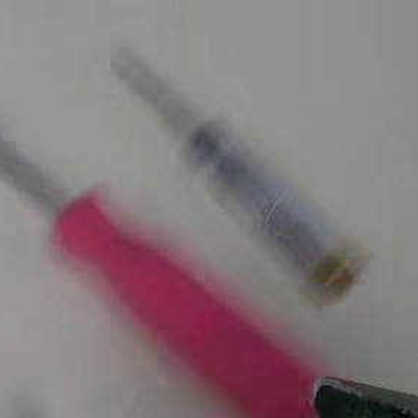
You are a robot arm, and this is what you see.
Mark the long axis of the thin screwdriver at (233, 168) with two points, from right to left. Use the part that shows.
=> (350, 286) and (113, 49)
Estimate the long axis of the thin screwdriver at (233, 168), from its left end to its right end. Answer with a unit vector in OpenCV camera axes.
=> [0.59, 0.64, -0.50]
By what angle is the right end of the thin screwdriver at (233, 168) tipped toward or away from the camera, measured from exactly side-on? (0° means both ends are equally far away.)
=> 33 degrees toward
